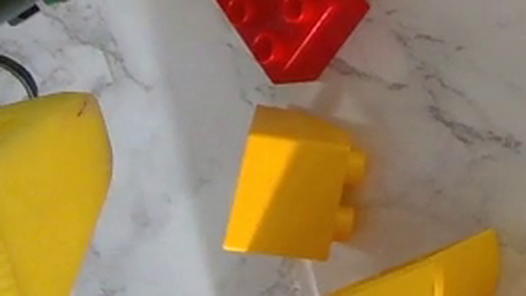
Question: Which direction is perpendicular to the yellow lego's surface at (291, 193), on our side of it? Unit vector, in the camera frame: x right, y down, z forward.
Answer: x=-0.01, y=0.30, z=-0.95

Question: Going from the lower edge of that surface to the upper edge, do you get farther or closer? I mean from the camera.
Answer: closer

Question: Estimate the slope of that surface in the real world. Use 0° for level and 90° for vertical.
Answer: 44 degrees

